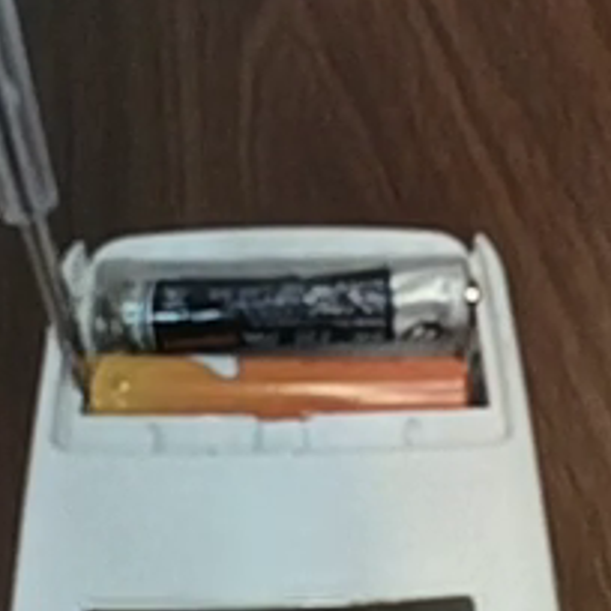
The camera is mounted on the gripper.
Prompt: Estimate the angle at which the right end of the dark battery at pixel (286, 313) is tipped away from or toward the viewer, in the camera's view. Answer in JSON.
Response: {"direction": "toward", "degrees": 3}

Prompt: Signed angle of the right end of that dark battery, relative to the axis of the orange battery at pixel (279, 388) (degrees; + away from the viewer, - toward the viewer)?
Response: -1

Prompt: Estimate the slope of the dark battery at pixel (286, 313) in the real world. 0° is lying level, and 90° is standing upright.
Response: 15 degrees

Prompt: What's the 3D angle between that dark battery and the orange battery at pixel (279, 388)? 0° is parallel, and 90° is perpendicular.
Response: 3 degrees

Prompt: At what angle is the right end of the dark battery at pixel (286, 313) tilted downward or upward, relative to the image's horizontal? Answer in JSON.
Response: {"direction": "up", "degrees": 3}

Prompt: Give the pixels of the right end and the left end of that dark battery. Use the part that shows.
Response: (478, 302) and (93, 321)

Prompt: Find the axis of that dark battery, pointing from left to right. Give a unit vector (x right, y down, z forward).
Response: [1.00, -0.05, -0.04]

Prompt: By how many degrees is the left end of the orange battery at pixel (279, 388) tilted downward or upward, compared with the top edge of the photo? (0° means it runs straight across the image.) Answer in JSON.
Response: {"direction": "none", "degrees": 0}

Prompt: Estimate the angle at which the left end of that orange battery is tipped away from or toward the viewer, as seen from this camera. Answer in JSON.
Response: {"direction": "away", "degrees": 2}

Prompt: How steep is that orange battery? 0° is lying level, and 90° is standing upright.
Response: 18 degrees

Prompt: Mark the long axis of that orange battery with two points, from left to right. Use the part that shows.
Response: (91, 386) and (468, 385)

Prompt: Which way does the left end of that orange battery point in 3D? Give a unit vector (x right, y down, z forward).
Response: [-1.00, 0.01, 0.01]

